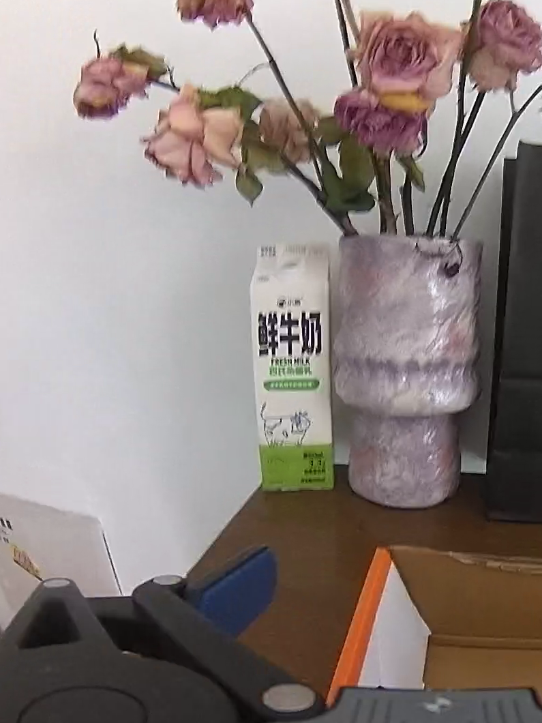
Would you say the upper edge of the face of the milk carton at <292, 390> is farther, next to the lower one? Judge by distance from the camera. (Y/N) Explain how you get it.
Normal (right, down, forward): [-0.14, 0.20, -0.97]
Result: N
